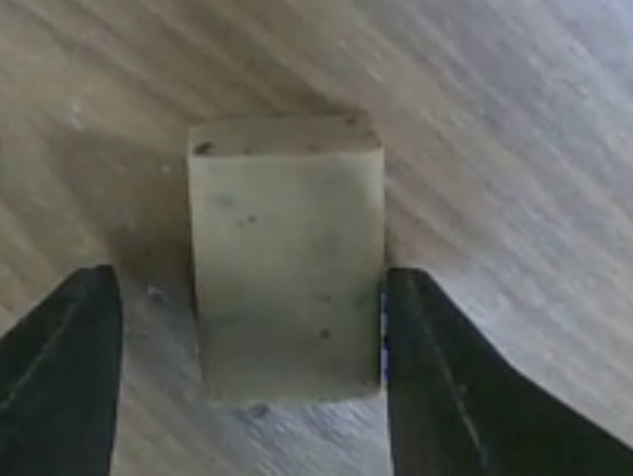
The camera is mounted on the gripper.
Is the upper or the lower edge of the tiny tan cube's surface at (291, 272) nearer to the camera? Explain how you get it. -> Normal (right, down, forward): (0.01, 0.44, -0.90)
Result: The upper edge.
